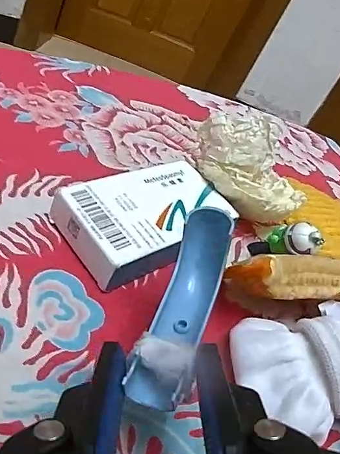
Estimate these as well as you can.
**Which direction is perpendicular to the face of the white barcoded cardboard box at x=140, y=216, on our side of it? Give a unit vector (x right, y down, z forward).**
x=0.38, y=-0.66, z=-0.64

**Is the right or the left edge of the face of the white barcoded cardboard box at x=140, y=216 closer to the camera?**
The left edge

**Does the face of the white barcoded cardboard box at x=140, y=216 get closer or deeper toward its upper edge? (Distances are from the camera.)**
Deeper

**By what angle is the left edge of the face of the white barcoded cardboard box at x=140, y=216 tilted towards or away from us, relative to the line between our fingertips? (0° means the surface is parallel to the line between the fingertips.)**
Towards us by 21 degrees

